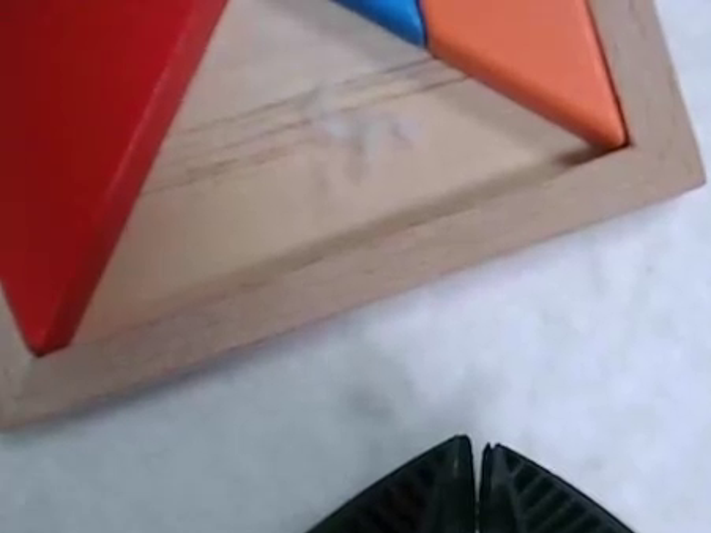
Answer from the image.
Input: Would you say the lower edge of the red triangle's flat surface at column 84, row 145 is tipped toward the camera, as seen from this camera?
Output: yes
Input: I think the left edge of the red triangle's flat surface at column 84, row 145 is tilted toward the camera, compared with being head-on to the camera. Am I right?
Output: no
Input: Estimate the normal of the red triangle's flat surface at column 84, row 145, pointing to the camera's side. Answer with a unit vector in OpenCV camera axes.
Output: x=-0.16, y=-0.12, z=-0.98
